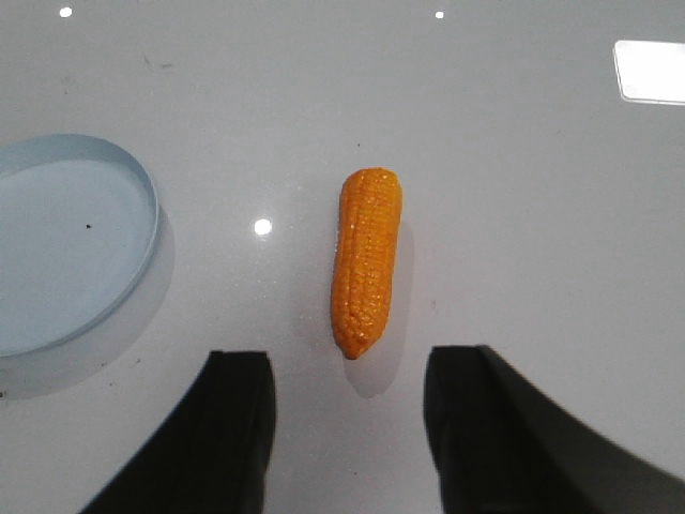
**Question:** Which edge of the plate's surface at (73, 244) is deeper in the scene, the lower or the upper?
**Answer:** upper

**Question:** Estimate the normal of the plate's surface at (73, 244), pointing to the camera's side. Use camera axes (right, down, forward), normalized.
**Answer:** [-0.02, -0.47, -0.88]

